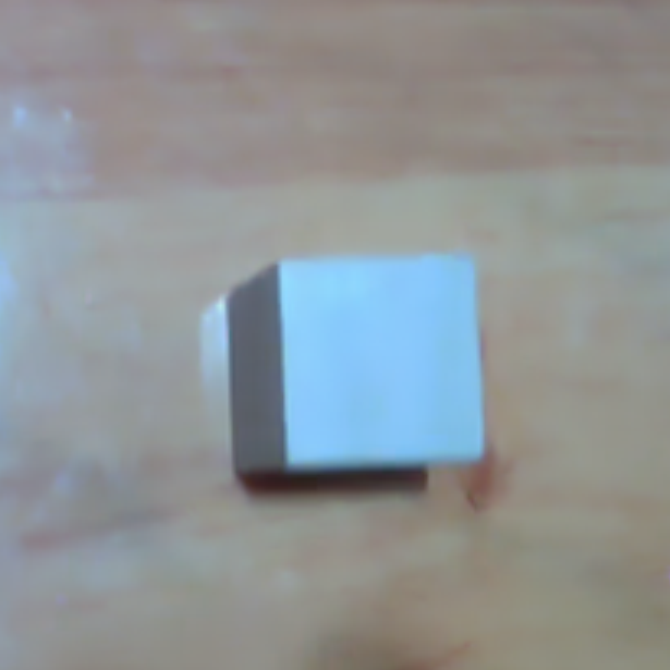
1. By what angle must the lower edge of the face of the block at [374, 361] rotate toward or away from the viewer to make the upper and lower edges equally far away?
Turn it away from the viewer by 7 degrees.
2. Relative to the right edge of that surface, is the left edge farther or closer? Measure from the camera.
Closer.
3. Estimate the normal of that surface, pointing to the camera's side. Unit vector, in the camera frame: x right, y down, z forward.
x=0.32, y=-0.14, z=-0.94
